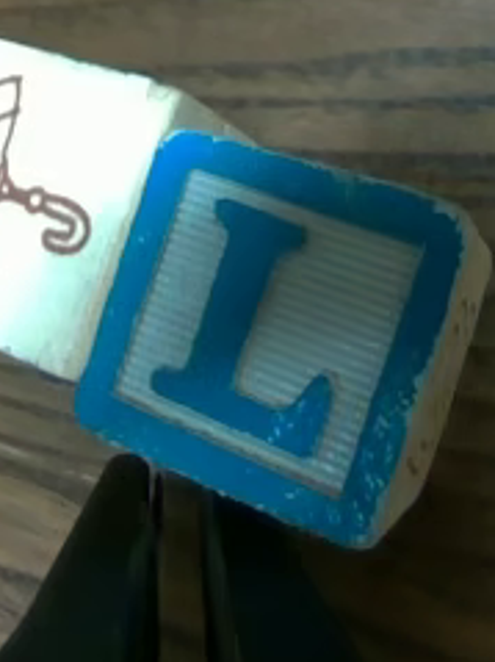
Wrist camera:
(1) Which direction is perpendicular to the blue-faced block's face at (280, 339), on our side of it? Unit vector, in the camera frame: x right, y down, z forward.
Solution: (-0.32, -0.01, -0.95)
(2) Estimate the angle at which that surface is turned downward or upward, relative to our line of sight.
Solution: 0°
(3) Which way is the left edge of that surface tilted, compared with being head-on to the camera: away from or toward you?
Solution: away
